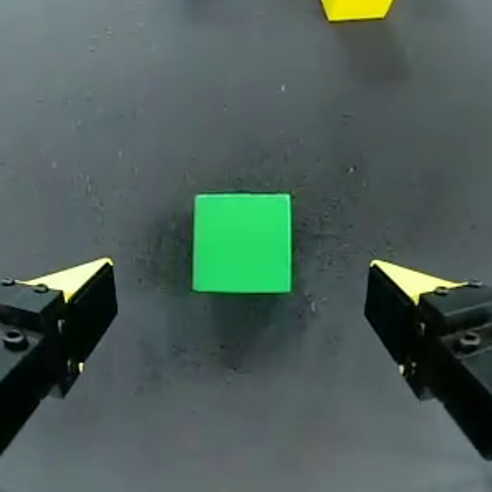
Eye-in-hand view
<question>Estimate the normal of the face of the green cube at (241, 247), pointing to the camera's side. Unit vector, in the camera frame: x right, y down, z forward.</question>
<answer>[-0.04, -0.01, -1.00]</answer>
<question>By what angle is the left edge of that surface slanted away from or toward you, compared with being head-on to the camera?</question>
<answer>away by 3 degrees</answer>
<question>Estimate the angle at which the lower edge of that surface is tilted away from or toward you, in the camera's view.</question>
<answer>0 degrees</answer>
